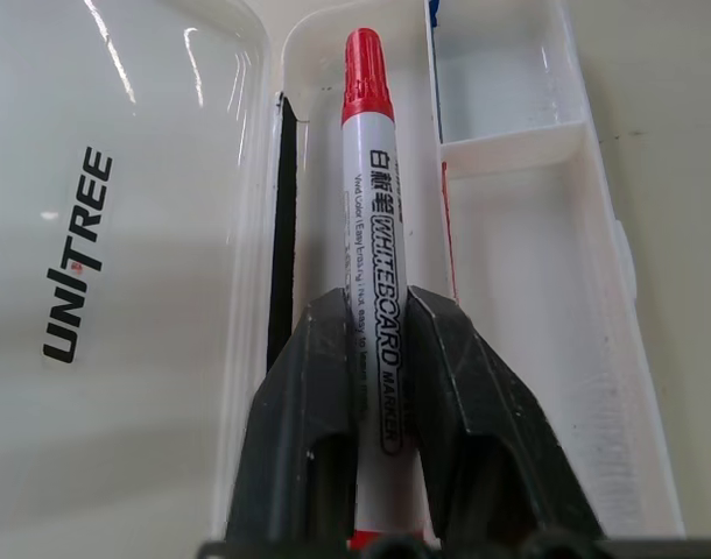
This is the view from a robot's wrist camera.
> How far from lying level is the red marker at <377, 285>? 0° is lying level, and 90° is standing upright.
1 degree
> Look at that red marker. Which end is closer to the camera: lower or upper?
the lower end
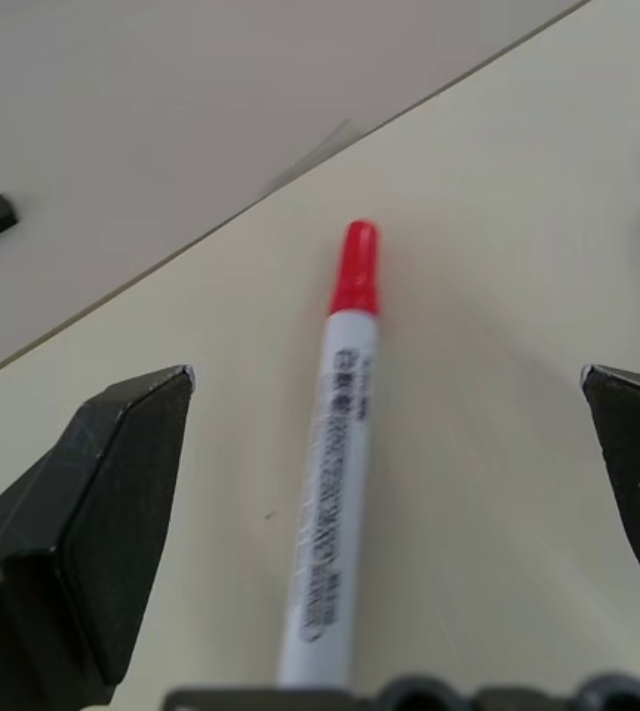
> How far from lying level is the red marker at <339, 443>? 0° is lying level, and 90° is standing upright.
0 degrees
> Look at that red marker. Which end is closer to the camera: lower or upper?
the lower end
